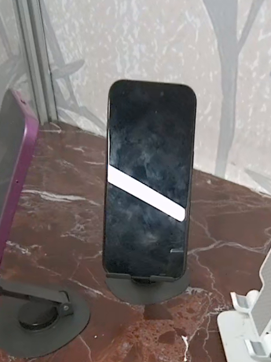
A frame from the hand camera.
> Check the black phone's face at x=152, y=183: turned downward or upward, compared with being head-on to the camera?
upward
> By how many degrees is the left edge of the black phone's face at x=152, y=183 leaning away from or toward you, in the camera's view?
away from me by 4°
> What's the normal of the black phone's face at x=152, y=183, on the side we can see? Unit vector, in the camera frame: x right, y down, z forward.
(-0.10, -0.18, -0.98)
